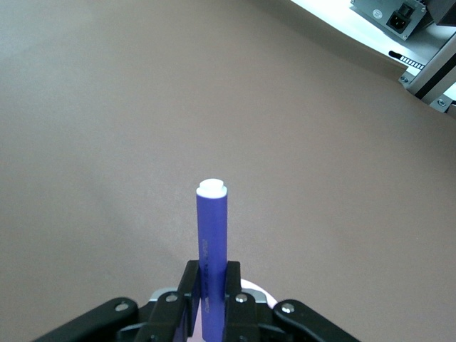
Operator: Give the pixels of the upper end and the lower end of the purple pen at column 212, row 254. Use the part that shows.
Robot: column 211, row 179 and column 213, row 341
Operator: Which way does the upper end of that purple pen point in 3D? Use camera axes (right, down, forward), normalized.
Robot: (0.01, -0.94, -0.33)
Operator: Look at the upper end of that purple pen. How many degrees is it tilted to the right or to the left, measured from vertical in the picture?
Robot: left by 1 deg
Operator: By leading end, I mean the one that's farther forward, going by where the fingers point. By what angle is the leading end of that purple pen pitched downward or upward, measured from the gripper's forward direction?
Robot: down by 75 deg
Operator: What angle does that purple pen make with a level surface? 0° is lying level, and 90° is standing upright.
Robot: 47 deg
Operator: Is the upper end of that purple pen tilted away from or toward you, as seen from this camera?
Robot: toward
